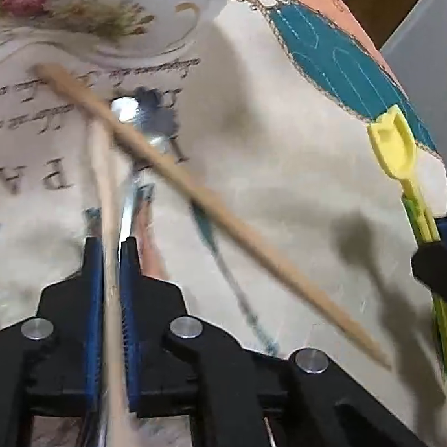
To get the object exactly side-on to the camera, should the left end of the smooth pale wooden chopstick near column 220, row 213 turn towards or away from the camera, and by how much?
Turn it away from the camera by 6°.
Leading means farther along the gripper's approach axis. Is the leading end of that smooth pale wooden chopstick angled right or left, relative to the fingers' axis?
Left.
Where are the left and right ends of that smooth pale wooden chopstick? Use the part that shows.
column 38, row 62 and column 393, row 367
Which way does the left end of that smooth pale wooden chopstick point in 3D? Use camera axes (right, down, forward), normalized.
[-0.76, -0.65, -0.09]
